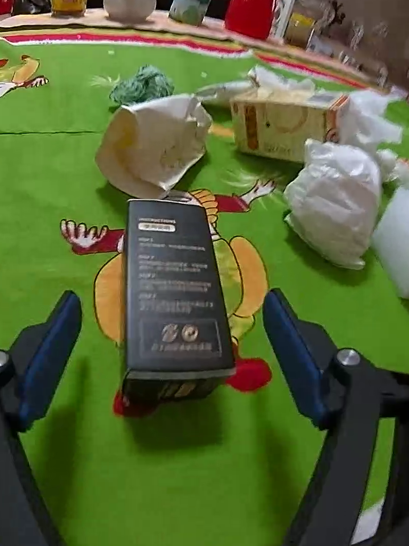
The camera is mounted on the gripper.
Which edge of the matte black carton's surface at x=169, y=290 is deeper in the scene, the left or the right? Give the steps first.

Normal (right, down, forward): x=0.25, y=-0.58, z=-0.77
Result: the right edge

